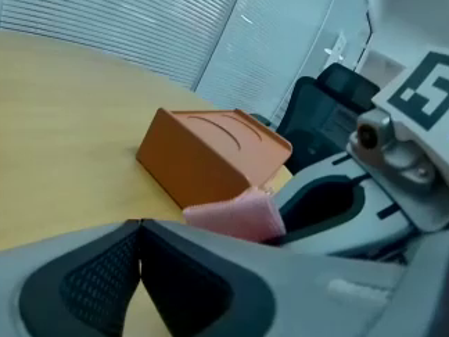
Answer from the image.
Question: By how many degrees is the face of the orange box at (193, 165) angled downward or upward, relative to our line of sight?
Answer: 12° down

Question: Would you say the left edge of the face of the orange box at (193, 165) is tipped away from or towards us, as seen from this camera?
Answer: away

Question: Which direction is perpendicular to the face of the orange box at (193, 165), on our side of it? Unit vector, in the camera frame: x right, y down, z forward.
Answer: [-0.37, 0.19, -0.91]

